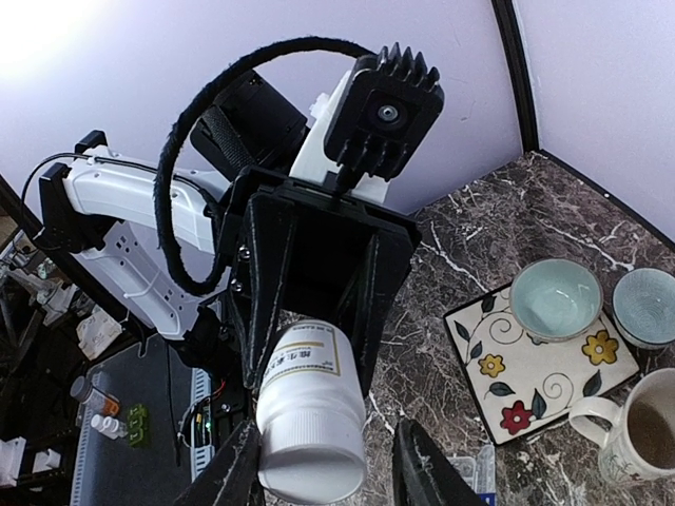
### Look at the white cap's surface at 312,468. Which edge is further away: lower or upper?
lower

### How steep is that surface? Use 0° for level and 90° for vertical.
66 deg

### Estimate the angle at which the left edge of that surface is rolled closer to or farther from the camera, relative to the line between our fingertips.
closer by 5 deg

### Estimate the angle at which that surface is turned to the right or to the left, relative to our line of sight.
right by 4 deg

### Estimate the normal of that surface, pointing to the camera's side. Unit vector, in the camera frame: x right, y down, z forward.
(0.11, 0.22, -0.97)

